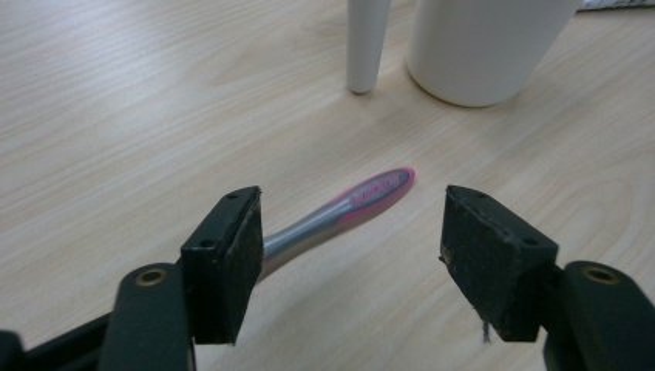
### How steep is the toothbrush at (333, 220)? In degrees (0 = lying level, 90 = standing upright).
1°.

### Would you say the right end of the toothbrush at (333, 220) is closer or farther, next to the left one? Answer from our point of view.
Farther.

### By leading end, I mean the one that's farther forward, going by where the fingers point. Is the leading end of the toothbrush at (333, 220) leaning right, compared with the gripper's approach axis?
Yes.

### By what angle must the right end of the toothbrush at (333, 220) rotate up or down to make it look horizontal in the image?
Turn it down by 30°.

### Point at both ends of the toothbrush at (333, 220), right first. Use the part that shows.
(415, 173) and (249, 267)

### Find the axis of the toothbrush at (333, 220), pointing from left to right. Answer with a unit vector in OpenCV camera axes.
(0.85, -0.45, 0.28)

